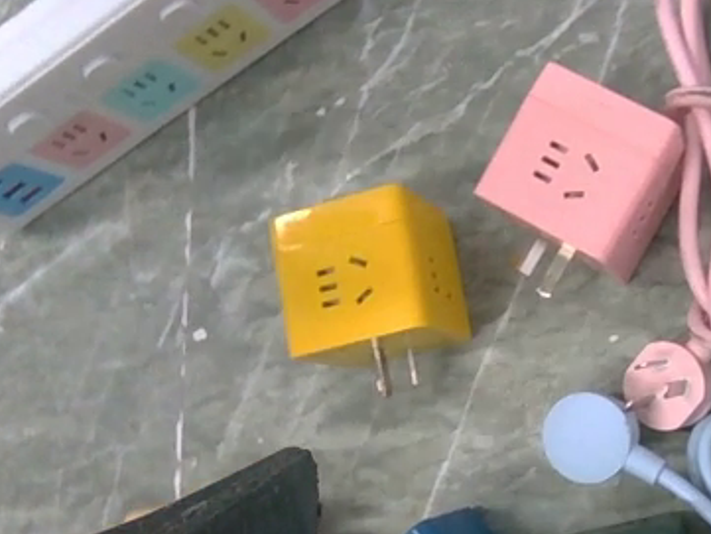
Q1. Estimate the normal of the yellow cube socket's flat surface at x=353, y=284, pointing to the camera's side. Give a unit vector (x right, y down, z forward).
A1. [-0.45, -0.16, -0.88]

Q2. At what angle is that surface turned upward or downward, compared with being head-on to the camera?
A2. 9 degrees up

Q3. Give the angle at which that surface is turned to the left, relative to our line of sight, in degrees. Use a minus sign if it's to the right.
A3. 27

